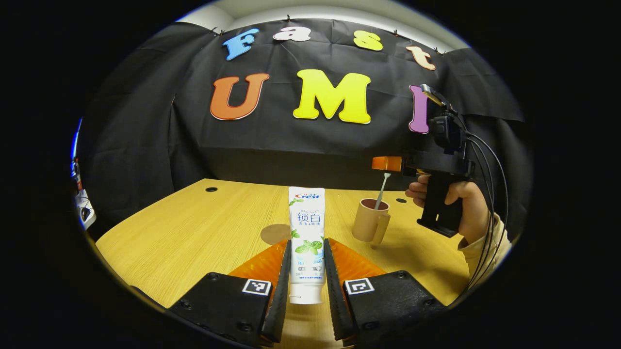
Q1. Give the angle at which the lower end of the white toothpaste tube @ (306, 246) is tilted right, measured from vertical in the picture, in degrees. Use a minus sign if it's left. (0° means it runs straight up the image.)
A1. 0

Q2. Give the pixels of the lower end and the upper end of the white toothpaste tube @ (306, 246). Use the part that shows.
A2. (307, 303) and (306, 186)

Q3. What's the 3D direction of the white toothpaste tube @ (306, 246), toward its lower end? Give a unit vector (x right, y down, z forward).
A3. x=0.02, y=0.87, z=-0.50

